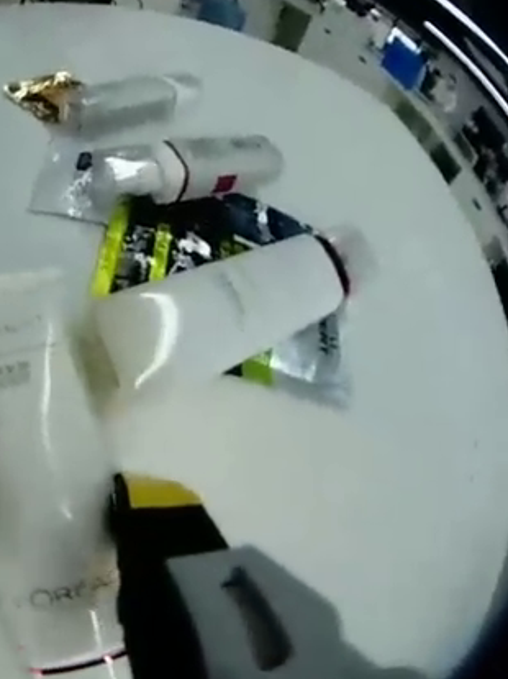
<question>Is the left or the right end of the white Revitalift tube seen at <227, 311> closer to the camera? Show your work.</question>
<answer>Ends: left <105, 355>; right <344, 264>
Axis, right to left (right, down, forward): [-0.74, 0.31, -0.60]
Result: The left end.</answer>
